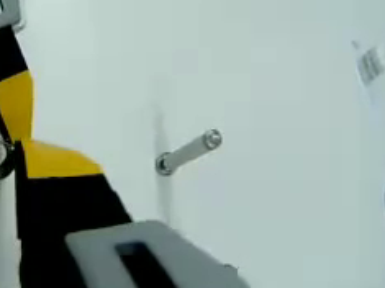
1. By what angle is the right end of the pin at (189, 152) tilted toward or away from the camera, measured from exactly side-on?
55 degrees toward
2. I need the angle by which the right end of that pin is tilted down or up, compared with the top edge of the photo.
29 degrees up
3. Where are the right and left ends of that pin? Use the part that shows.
(221, 133) and (156, 169)
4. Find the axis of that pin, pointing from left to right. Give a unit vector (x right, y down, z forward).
x=0.52, y=-0.28, z=-0.81
